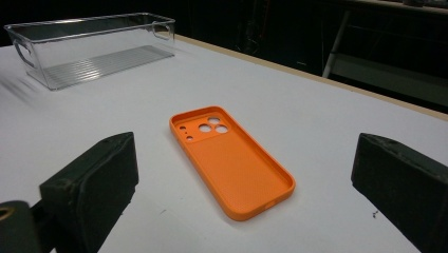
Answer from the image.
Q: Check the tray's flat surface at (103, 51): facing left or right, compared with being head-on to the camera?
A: Right.
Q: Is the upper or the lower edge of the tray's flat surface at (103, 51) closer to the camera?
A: Upper.
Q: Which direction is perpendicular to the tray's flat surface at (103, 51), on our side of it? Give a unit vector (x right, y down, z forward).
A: (0.81, 0.45, -0.38)
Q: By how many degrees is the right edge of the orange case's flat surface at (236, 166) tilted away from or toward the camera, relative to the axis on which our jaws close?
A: 4 degrees away.
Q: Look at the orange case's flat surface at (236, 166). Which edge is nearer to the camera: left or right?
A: Left.
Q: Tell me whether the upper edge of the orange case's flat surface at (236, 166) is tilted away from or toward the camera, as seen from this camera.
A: Away.
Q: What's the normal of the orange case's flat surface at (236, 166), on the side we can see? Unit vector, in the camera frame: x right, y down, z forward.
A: (0.08, -0.80, -0.60)
